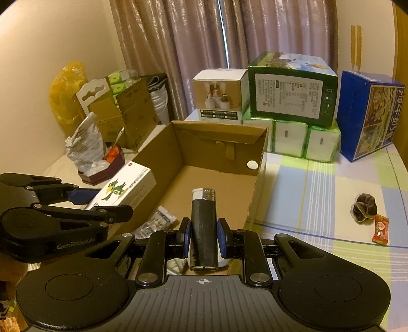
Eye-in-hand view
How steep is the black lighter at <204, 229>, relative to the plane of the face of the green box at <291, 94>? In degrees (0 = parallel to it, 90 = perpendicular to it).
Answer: 66°.
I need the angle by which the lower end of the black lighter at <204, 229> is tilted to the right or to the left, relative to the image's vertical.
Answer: To the right by 1°.
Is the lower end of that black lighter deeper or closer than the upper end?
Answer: Closer.
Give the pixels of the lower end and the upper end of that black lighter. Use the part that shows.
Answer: <204, 271> and <204, 188>
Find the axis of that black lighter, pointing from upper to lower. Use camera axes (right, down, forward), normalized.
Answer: (0.01, 0.65, -0.76)
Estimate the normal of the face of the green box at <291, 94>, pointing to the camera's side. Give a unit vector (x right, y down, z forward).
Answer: (-0.40, 0.63, -0.67)
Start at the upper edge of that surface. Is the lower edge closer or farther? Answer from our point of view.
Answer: Farther.
